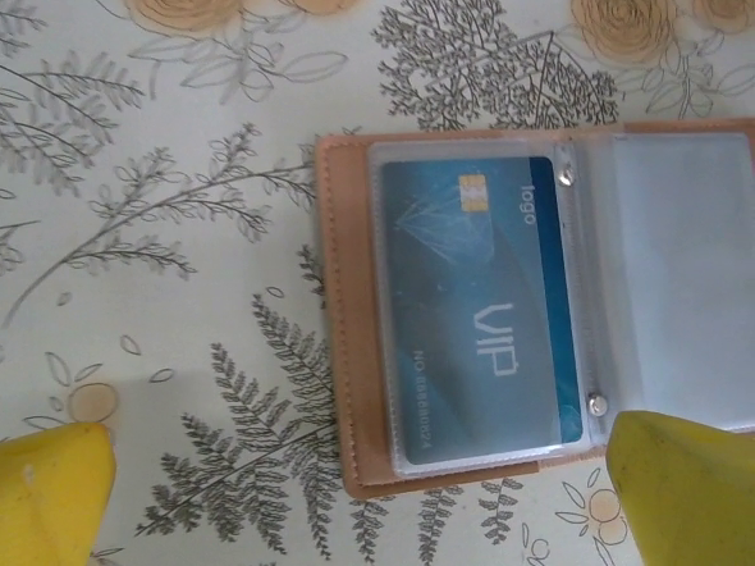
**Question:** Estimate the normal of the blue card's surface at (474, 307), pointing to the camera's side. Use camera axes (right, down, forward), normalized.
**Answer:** [0.19, -0.04, -0.98]

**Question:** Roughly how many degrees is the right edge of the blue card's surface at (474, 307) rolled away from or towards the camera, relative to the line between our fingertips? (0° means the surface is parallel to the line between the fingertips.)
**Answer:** away from the camera by 8 deg

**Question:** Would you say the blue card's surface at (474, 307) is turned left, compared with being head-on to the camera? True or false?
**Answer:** false

